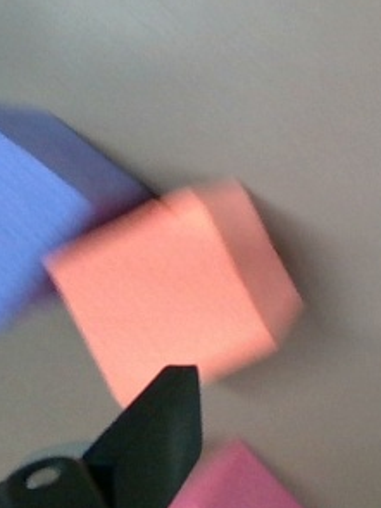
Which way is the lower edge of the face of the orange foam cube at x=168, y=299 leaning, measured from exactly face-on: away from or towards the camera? away
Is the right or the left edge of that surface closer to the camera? right
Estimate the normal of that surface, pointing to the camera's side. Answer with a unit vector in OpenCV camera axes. (-0.29, 0.18, -0.94)
